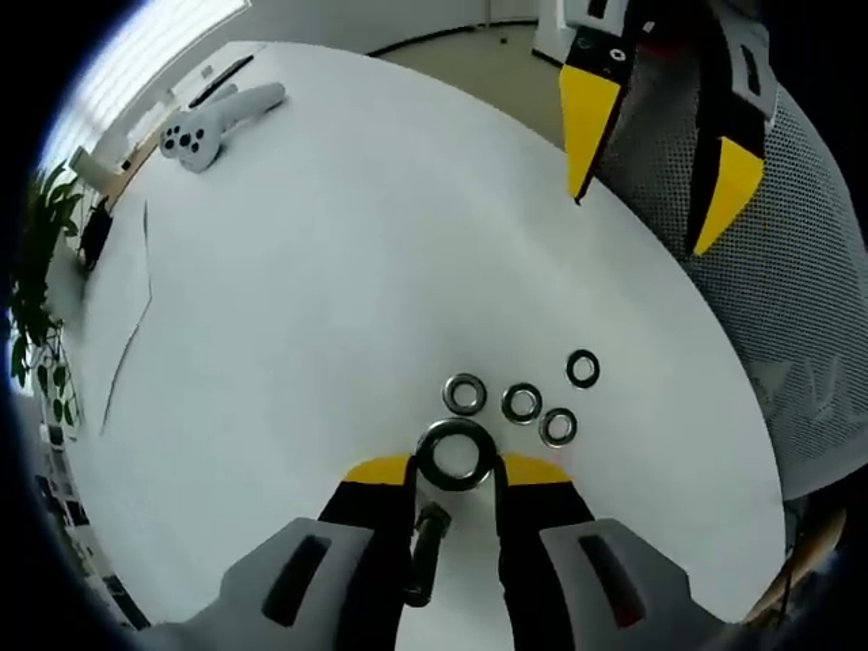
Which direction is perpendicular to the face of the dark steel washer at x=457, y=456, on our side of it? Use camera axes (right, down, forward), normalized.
x=-0.09, y=-0.21, z=-0.97
